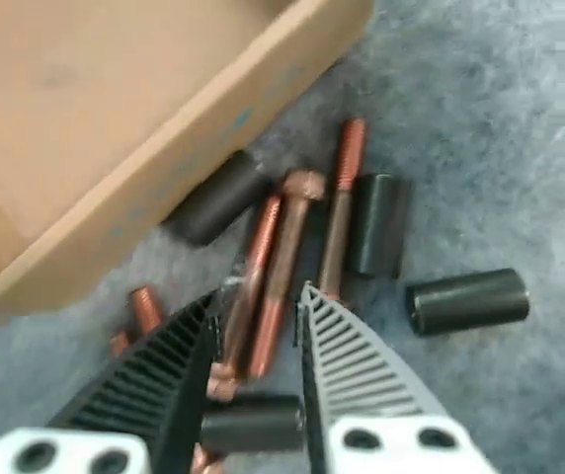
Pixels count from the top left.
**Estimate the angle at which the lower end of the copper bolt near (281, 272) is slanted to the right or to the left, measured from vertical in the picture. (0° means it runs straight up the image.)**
13° left

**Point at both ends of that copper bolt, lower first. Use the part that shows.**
(257, 378) and (306, 170)

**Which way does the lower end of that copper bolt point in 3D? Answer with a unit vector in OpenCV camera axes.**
[-0.23, 0.97, -0.07]

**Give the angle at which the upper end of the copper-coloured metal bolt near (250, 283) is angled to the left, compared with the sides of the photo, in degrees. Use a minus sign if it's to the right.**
-15

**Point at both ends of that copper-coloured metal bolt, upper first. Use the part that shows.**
(274, 195) and (225, 375)

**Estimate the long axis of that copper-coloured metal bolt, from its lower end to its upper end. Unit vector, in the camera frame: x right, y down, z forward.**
[0.26, -0.96, 0.11]

